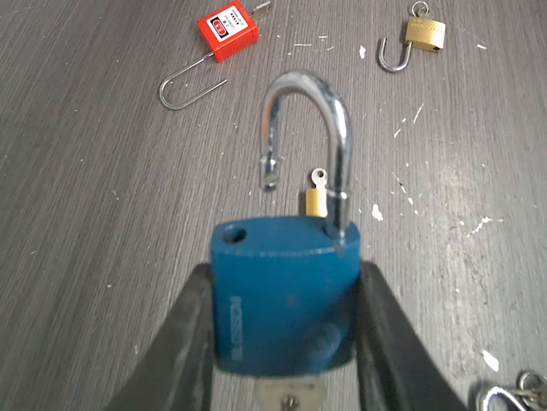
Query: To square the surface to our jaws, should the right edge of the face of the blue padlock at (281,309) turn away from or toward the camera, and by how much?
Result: Turn it 1 degree away from the camera.
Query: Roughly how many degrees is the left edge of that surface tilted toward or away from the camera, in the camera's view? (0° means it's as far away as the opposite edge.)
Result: 0 degrees.
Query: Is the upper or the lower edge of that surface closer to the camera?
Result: The upper edge.
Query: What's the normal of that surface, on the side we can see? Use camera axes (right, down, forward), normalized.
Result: x=-0.03, y=0.45, z=-0.89
